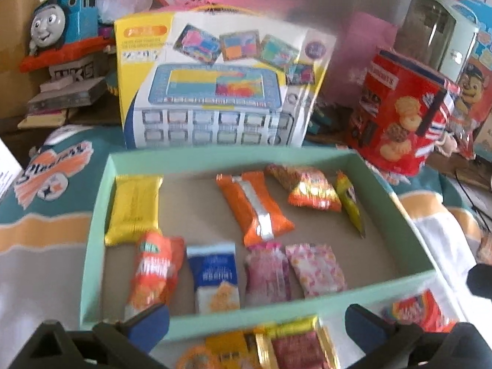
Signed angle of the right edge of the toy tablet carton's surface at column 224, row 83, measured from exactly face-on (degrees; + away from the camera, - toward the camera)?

0

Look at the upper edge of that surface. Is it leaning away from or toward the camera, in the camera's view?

Toward

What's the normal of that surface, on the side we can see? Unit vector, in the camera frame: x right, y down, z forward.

(0.07, 0.69, -0.72)

